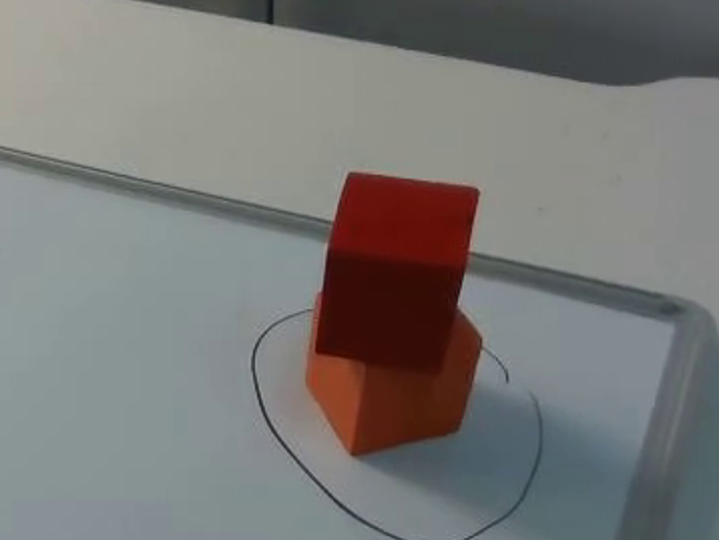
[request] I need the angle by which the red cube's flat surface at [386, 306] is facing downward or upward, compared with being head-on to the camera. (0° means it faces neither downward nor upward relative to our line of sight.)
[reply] 38 deg downward.
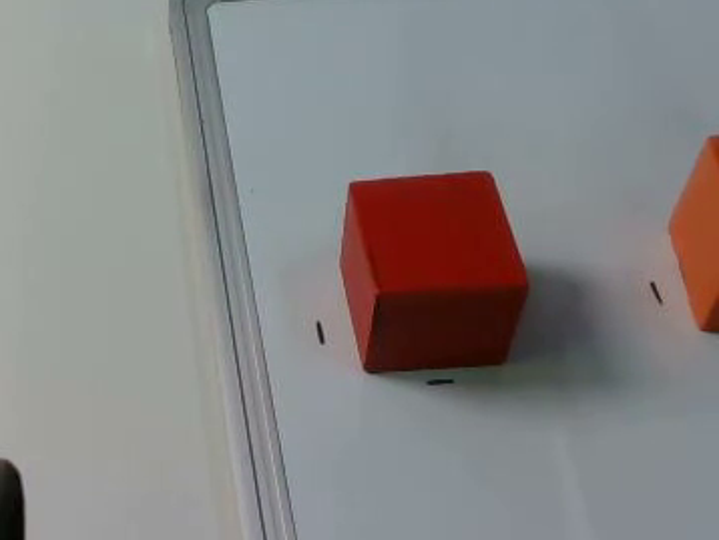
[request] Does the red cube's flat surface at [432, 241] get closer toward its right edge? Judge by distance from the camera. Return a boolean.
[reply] False
